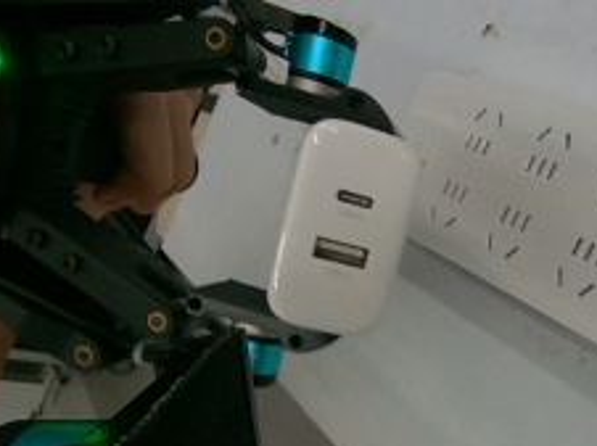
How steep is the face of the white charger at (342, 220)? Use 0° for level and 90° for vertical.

57 deg

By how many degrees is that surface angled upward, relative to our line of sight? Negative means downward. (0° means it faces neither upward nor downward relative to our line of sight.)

-2

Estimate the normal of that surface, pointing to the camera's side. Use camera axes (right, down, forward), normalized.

x=-0.04, y=0.04, z=-1.00

